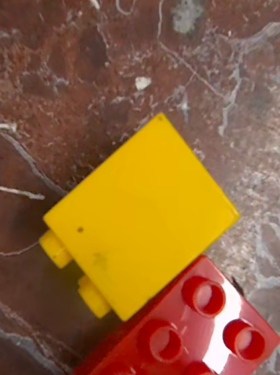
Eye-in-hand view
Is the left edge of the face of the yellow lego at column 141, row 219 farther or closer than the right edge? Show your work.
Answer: Normal (right, down, forward): x=0.15, y=-0.05, z=-0.99
Result: closer
